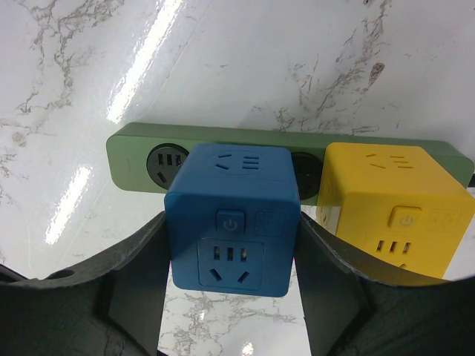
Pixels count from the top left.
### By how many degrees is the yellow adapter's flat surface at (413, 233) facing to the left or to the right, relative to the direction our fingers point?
to the left by 8°

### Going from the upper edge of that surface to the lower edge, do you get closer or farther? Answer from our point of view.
farther

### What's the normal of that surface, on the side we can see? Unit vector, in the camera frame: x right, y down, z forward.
x=-0.13, y=0.47, z=-0.87

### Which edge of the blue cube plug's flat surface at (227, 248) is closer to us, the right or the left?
the right edge

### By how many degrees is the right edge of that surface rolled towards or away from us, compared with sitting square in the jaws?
towards us by 5°

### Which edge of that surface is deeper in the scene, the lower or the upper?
the lower edge

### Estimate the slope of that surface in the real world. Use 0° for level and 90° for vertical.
2°

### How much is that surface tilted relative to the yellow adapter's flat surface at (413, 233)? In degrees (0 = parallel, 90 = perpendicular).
4°

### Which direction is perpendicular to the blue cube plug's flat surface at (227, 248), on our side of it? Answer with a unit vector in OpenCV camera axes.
x=-0.08, y=0.42, z=-0.90

